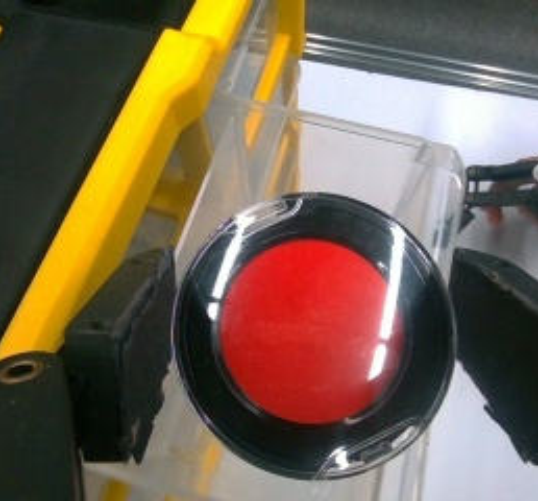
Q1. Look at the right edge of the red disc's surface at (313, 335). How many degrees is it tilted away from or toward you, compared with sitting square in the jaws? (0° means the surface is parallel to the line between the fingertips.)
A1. Away by 2°

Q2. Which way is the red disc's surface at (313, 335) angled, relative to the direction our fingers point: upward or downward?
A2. Up

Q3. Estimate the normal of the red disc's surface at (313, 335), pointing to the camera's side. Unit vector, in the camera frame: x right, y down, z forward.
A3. [0.02, -0.24, -0.97]

